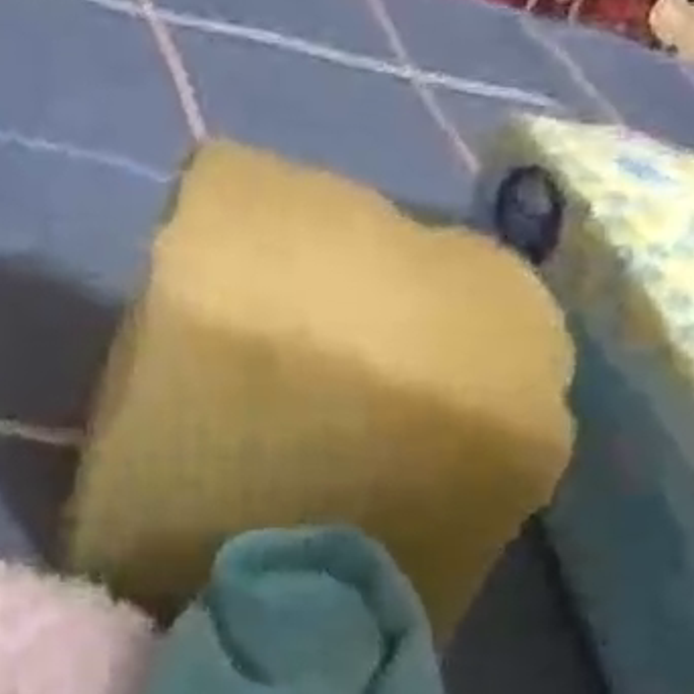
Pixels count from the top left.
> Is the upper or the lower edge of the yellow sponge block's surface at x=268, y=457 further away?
Lower
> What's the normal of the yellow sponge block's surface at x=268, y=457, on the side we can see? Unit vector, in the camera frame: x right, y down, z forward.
[0.02, 0.54, -0.84]
